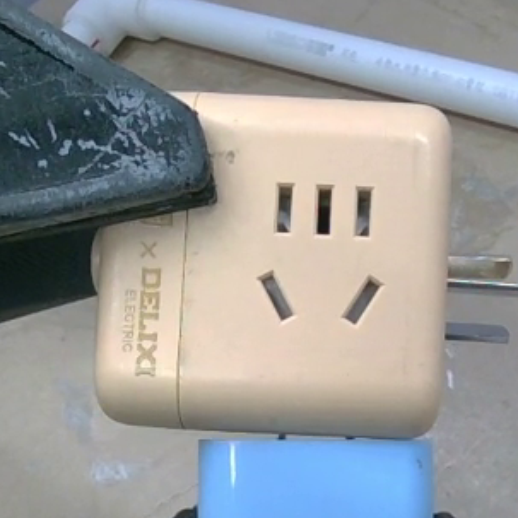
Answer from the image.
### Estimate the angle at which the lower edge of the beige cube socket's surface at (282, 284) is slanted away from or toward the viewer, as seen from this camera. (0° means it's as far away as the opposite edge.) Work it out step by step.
Normal (right, down, forward): [-0.04, -0.22, -0.98]
Result: toward by 11 degrees

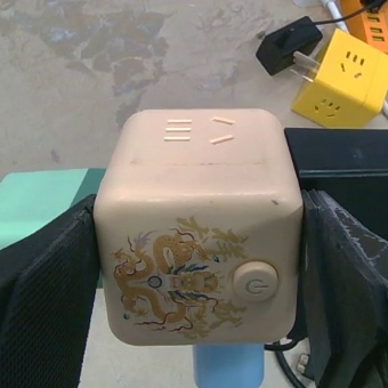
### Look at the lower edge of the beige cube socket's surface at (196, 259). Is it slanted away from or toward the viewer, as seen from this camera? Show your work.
Normal (right, down, forward): [-0.03, 0.50, -0.86]
Result: away

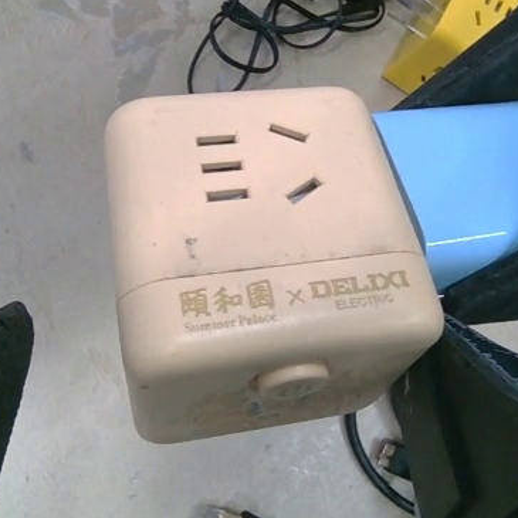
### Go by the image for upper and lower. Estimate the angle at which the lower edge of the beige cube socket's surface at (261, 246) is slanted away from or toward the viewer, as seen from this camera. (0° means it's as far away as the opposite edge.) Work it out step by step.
Normal (right, down, forward): [0.17, -0.45, -0.87]
Result: toward by 29 degrees

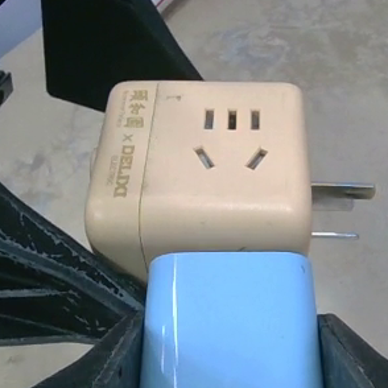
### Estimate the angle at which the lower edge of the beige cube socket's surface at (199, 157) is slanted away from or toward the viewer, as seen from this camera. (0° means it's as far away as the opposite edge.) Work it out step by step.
Normal (right, down, forward): [-0.06, -0.59, -0.80]
Result: toward by 40 degrees

